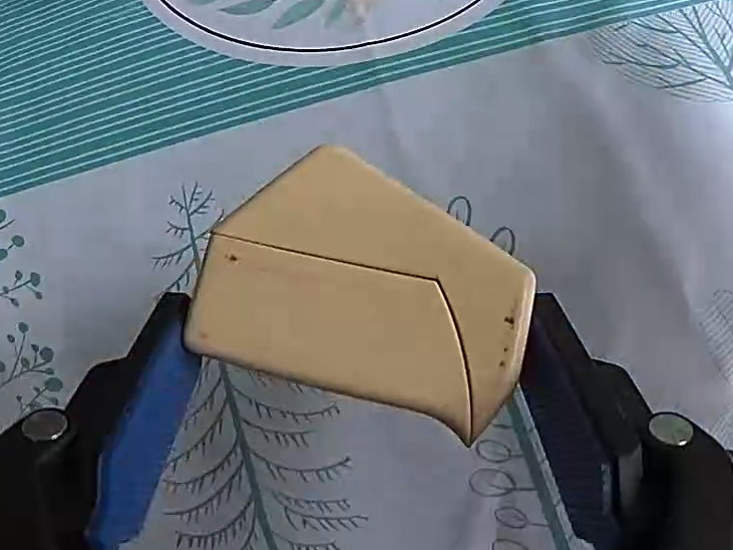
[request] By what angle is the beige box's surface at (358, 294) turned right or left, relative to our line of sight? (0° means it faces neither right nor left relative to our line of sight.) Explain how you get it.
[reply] Normal (right, down, forward): [0.01, -0.18, -0.98]
Result: 0°.
